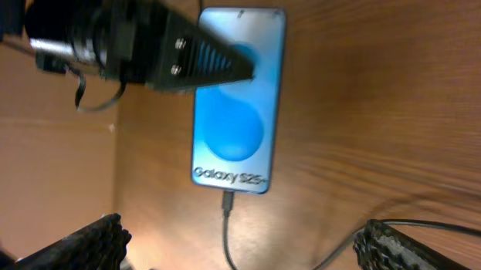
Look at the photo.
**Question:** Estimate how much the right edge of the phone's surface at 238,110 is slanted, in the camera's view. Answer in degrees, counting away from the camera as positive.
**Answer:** -16

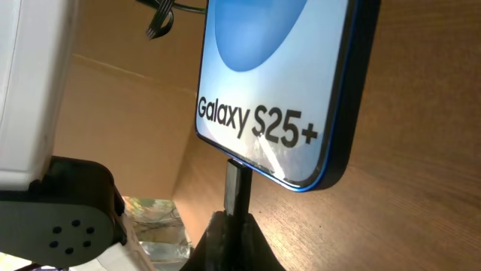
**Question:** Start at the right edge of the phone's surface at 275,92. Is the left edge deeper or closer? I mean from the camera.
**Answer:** Deeper.

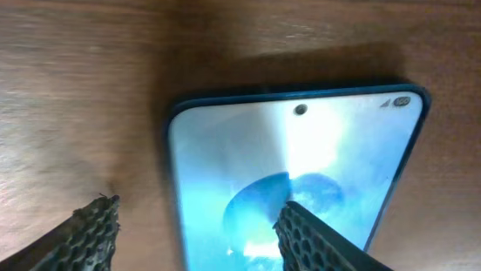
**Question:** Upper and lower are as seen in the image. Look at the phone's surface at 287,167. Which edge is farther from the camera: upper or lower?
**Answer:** The lower edge.

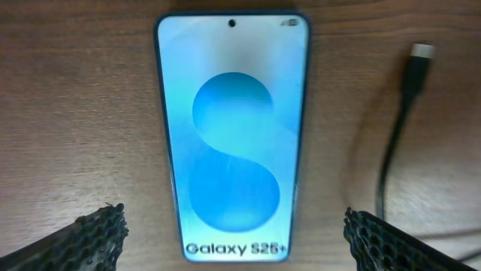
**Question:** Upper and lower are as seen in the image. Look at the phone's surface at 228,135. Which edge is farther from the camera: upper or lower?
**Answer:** The lower edge.

